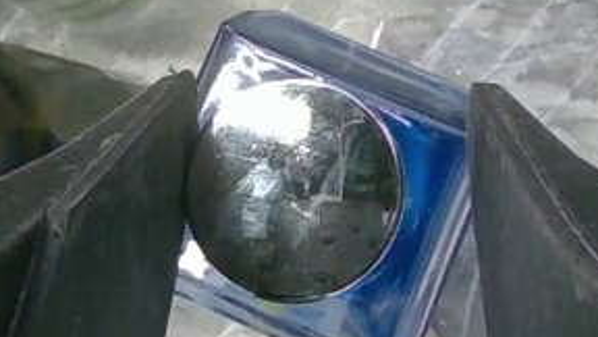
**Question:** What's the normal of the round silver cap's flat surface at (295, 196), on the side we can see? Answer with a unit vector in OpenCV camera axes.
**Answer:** (-0.06, 0.02, -1.00)

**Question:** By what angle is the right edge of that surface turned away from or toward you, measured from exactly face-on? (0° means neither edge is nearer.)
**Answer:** 4° toward me

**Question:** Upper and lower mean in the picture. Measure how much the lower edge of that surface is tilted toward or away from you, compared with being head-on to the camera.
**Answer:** 3° away from me

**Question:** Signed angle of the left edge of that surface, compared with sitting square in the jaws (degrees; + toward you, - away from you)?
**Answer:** 1

